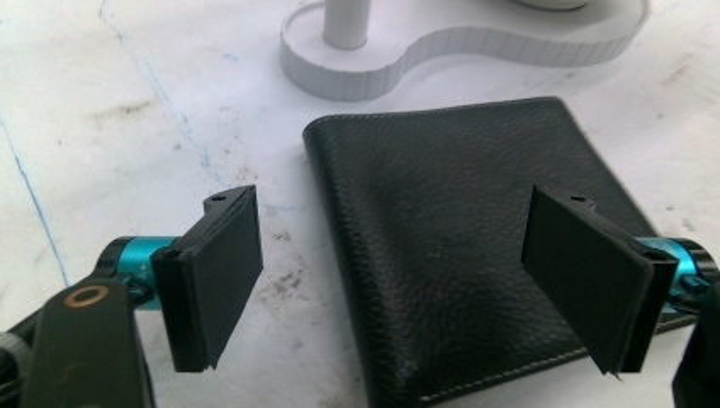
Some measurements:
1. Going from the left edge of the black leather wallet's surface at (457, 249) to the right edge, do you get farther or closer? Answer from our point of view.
farther
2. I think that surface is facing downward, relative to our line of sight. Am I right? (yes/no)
no
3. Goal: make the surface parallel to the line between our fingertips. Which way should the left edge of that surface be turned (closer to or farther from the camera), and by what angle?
turn it 8° farther from the camera
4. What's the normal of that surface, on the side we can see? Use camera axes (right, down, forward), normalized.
x=0.13, y=-0.53, z=-0.84
